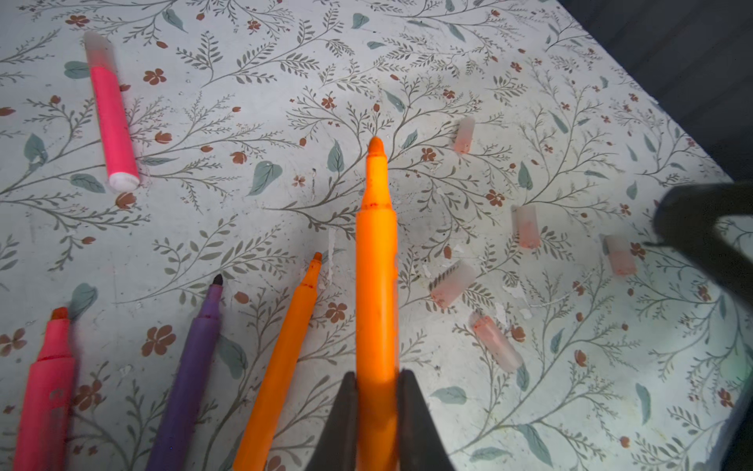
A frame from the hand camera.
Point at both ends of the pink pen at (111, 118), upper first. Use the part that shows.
(96, 32) and (125, 191)
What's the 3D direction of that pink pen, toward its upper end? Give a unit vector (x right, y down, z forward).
(-0.43, -0.86, 0.29)
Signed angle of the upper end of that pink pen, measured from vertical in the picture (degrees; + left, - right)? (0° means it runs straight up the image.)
10
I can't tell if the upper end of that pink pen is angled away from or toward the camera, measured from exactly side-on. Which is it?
Away from the camera
